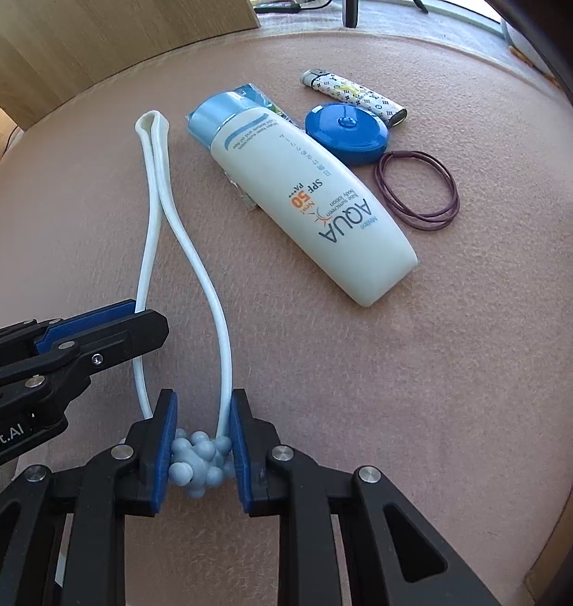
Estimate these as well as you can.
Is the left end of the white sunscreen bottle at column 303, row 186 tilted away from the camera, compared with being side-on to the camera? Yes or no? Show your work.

Ends: left column 200, row 101; right column 389, row 289
Axis, right to left (right, down, forward): [-0.58, -0.80, 0.15]
Result: yes

